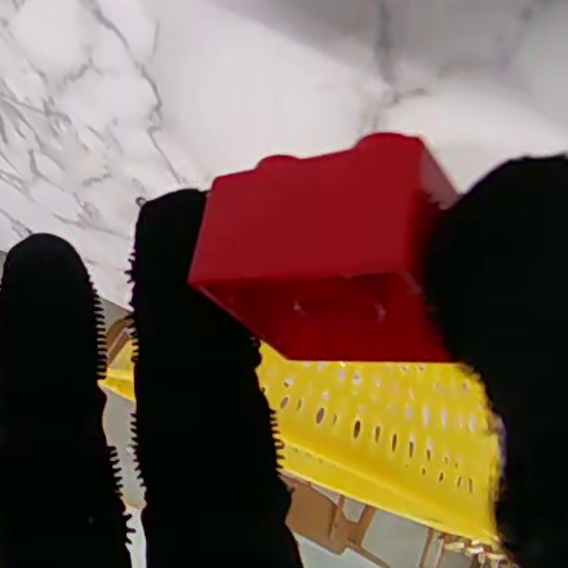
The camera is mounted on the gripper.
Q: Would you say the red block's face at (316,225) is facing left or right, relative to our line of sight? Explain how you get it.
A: Normal (right, down, forward): x=-0.44, y=-0.29, z=-0.85
Result: Left.
